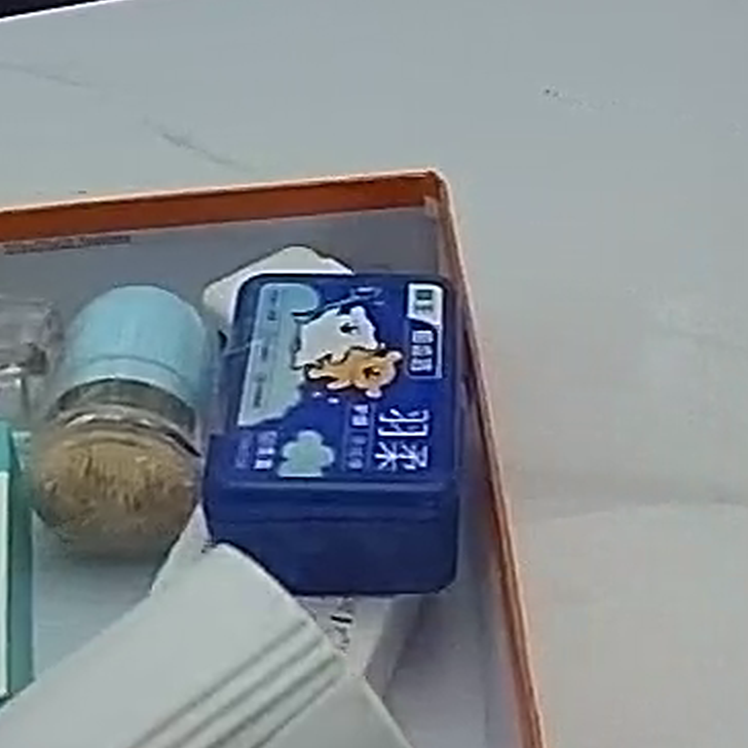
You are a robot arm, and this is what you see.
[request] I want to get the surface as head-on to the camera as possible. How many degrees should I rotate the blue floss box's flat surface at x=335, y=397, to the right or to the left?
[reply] Turn it 4 degrees right.
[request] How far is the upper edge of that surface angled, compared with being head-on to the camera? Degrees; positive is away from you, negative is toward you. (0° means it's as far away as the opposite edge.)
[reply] 51
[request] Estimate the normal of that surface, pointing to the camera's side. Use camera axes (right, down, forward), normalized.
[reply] x=-0.03, y=-0.78, z=-0.62
